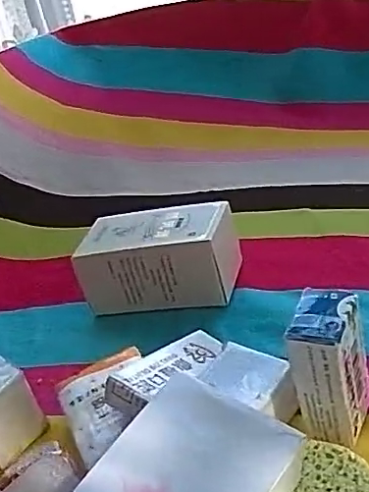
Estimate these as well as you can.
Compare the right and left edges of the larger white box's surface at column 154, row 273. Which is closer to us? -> the right edge
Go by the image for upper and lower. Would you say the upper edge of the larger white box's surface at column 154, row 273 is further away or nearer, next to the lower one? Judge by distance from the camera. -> nearer
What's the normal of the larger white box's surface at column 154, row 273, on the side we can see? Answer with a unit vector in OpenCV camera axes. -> x=-0.24, y=0.52, z=-0.82
